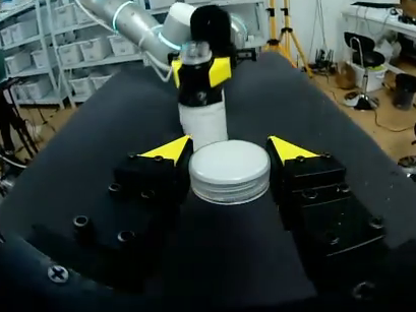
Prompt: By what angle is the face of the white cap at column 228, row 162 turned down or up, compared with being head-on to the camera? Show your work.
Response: Normal (right, down, forward): x=-0.09, y=-0.79, z=-0.61
Result: 50 deg up

